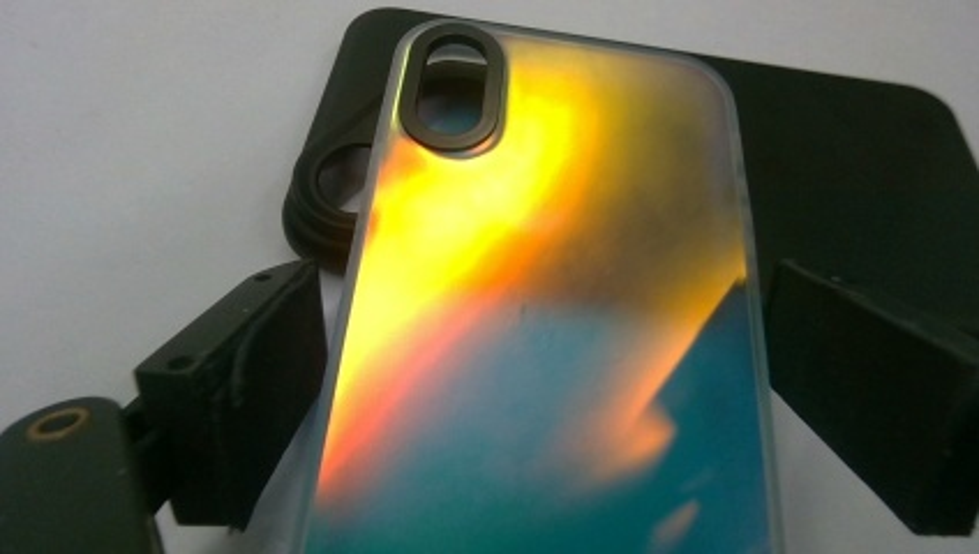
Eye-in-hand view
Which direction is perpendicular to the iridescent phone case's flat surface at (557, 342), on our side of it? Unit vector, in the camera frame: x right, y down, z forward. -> [0.10, -0.39, -0.92]
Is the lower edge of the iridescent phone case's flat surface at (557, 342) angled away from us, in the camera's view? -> no
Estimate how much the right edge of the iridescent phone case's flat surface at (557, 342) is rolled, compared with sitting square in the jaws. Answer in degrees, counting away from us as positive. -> 6
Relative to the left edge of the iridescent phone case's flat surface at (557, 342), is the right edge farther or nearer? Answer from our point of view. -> farther
